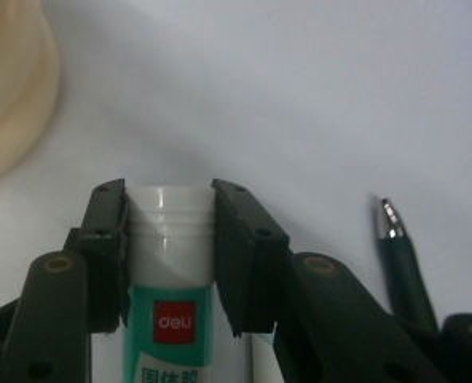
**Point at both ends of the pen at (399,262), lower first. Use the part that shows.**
(418,332) and (383,198)

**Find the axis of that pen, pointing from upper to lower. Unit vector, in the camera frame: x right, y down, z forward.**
x=0.15, y=0.97, z=-0.17

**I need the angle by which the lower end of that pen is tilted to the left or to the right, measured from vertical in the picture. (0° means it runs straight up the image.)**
To the right by 14 deg.

